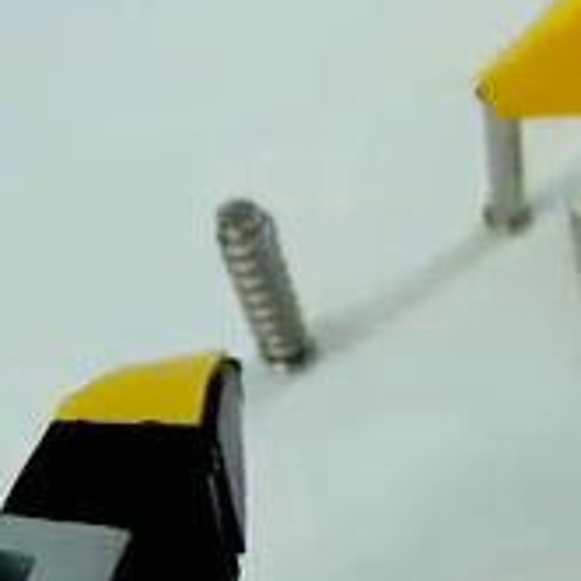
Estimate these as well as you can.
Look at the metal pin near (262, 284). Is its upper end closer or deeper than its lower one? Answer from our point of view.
closer

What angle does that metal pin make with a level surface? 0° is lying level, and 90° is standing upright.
88°

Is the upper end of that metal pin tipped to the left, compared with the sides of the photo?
yes

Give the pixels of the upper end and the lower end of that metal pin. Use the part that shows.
(235, 199) and (293, 368)

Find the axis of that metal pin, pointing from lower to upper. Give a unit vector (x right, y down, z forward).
(-0.20, -0.67, -0.71)

